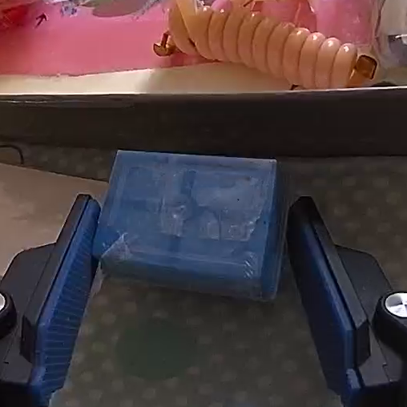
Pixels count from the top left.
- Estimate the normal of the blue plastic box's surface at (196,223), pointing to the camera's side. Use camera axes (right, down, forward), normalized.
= [-0.19, -0.33, -0.92]
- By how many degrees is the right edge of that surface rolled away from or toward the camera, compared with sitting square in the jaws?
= 12° toward
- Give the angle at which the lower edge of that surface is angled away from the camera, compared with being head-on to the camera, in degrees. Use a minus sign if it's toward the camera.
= -18
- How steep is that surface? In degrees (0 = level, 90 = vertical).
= 7°
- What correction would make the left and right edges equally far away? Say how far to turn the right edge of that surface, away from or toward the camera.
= Turn it 12° away from the camera
